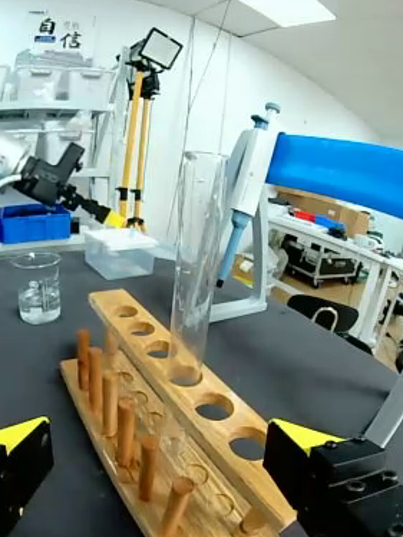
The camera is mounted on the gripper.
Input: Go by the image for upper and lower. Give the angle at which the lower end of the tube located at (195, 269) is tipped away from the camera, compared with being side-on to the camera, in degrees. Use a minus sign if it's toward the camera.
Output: 22
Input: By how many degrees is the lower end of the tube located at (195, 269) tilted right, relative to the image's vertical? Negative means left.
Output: -6
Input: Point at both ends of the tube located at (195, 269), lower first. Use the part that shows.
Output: (182, 385) and (206, 153)
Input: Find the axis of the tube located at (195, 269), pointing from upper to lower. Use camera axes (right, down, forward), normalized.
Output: (-0.11, 0.94, 0.32)
